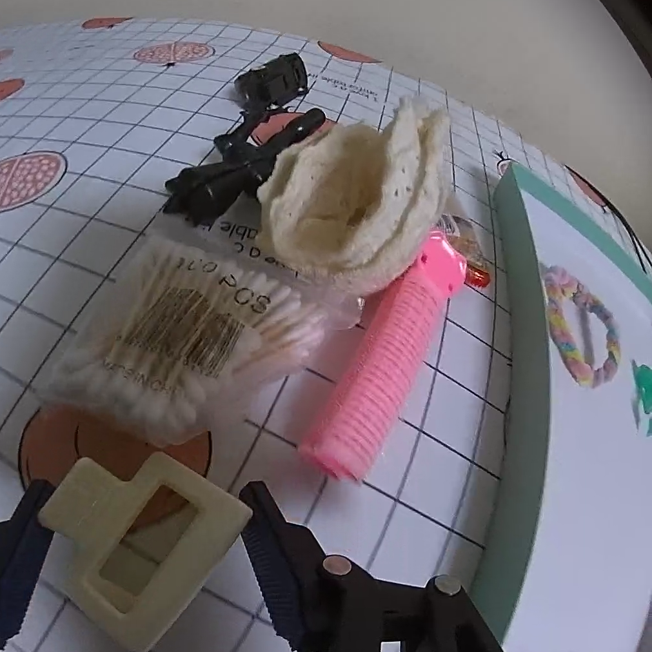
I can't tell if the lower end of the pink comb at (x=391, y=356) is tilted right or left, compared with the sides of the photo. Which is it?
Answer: Left.
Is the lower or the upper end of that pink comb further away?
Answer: Upper.
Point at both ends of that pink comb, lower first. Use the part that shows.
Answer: (x=324, y=471) and (x=444, y=234)
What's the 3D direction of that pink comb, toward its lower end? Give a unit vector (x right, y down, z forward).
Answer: x=-0.48, y=0.71, z=-0.51
